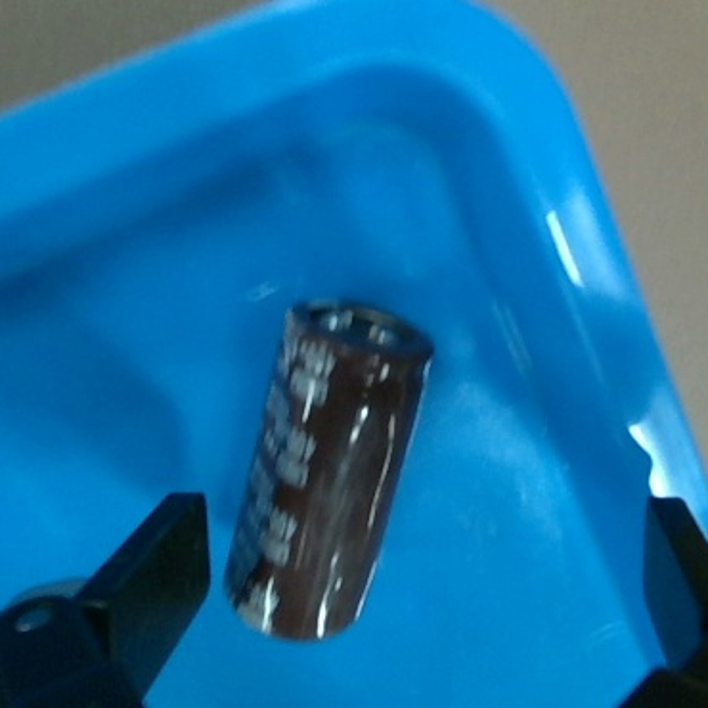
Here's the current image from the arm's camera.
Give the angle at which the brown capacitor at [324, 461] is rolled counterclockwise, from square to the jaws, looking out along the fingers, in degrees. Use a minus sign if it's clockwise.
-17
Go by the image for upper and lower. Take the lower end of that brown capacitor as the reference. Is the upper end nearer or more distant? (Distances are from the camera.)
nearer
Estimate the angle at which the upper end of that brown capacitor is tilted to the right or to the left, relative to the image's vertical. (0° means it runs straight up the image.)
right by 15 deg
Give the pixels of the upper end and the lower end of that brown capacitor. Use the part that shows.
[364, 306] and [278, 636]
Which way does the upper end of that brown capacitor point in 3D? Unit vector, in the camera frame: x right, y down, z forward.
x=0.23, y=-0.92, z=-0.33
